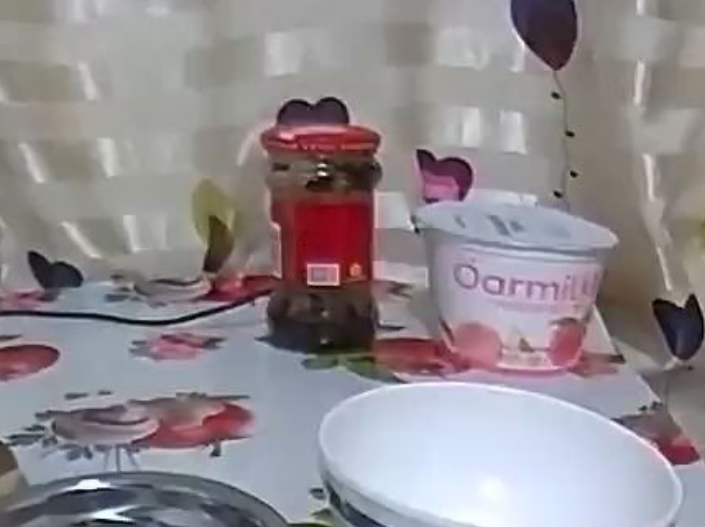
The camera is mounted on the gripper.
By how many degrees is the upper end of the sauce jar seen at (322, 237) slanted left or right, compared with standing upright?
0 degrees.

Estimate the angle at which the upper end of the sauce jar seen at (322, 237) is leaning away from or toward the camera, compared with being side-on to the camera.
13 degrees toward.

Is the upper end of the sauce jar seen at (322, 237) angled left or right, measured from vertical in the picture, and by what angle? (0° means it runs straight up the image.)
1 degree left.

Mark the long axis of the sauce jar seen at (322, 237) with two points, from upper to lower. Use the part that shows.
(320, 124) and (323, 350)

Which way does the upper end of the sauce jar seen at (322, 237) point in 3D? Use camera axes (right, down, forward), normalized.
(0.02, -0.97, -0.24)

